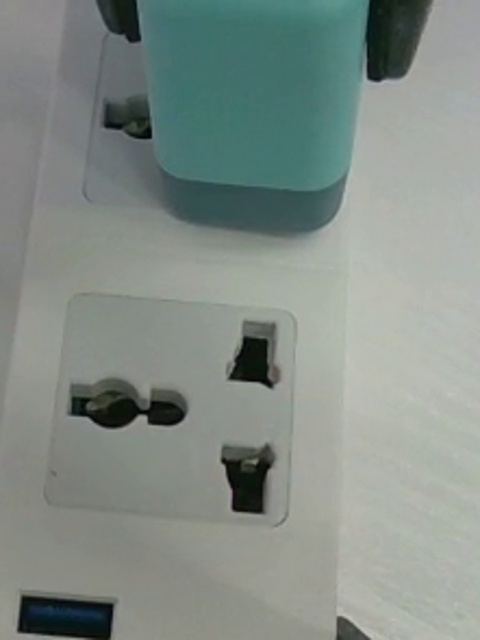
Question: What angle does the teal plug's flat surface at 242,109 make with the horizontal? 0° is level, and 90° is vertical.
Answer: 86 degrees.

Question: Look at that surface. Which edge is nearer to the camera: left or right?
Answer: Right.

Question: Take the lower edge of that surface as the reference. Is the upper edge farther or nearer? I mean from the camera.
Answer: Nearer.

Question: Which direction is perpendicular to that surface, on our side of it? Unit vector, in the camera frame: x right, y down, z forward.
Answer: x=-0.20, y=0.80, z=-0.57

